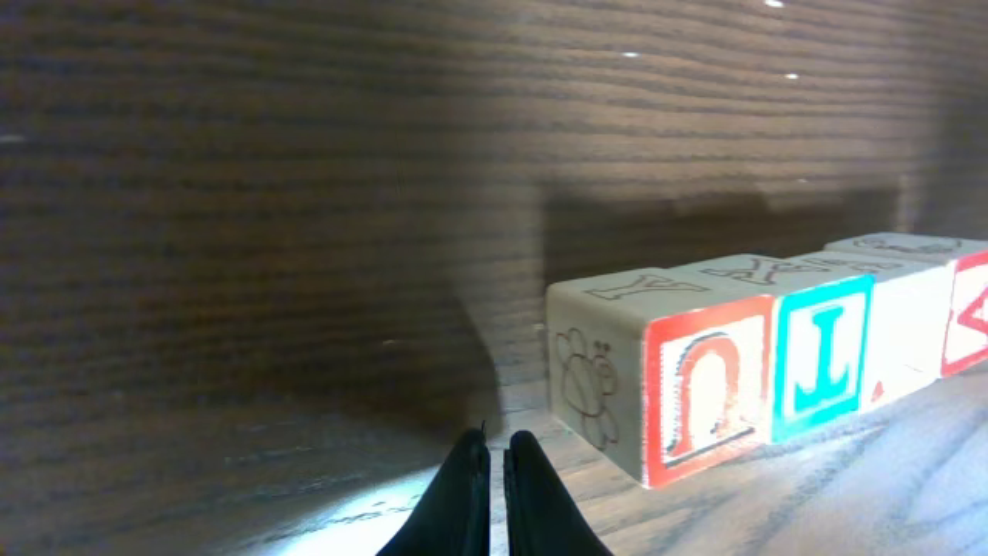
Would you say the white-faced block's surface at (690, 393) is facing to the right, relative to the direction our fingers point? Yes
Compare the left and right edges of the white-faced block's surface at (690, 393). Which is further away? Right
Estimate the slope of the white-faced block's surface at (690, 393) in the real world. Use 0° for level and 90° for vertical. 2 deg
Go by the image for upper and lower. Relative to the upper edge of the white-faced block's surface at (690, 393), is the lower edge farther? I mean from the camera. Yes
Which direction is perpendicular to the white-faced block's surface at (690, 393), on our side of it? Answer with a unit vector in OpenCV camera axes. [0.40, 0.15, -0.90]
